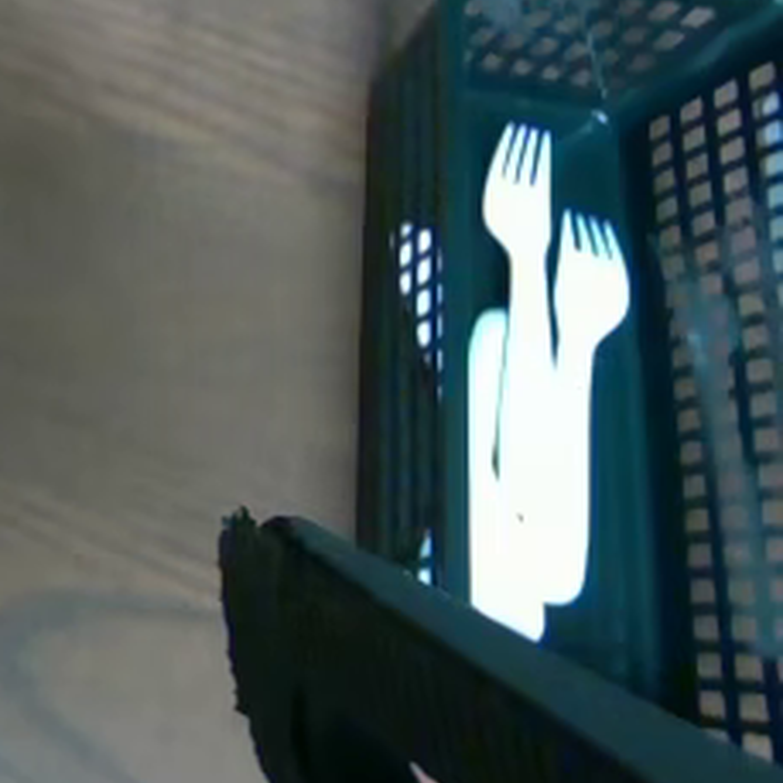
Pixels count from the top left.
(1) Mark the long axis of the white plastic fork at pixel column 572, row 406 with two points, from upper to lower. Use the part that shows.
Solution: column 599, row 215 and column 544, row 601
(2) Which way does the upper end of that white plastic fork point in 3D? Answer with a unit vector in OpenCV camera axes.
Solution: (0.20, -0.93, 0.32)
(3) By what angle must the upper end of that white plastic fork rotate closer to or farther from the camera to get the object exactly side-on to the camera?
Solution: turn it 20° closer to the camera
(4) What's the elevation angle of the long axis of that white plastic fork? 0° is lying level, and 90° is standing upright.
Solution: 1°
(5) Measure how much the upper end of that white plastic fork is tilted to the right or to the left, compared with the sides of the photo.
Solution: 8° to the right
